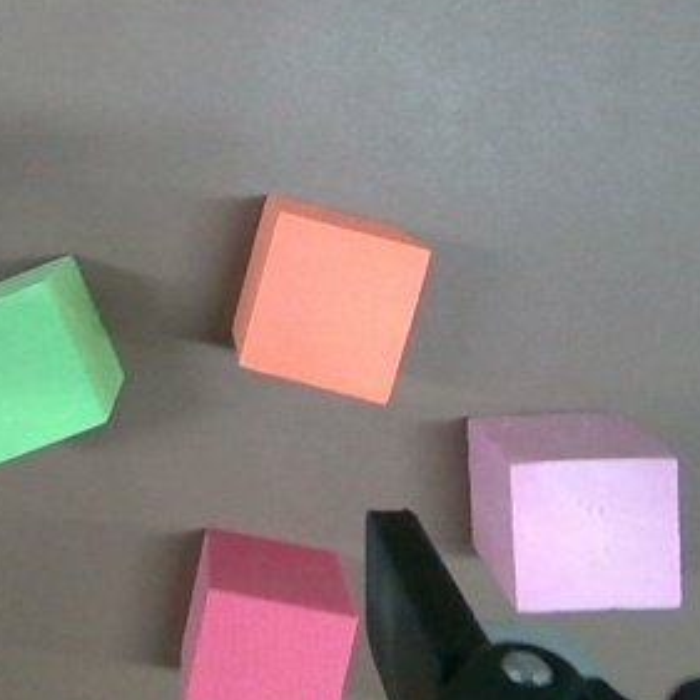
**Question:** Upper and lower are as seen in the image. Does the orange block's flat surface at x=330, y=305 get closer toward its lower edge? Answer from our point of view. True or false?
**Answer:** False.

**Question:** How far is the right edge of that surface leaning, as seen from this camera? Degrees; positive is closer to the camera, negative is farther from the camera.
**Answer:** -7

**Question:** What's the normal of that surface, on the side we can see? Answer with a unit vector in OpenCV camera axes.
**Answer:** [0.14, 0.24, -0.96]

